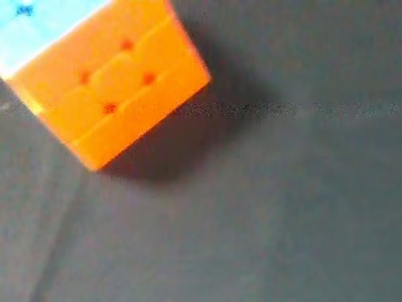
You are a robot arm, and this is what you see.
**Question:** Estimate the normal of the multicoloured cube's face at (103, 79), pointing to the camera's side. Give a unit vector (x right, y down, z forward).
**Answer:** (0.59, 0.52, -0.62)

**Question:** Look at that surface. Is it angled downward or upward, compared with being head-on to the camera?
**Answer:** Downward.

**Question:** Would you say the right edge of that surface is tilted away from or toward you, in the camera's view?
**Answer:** Away from me.

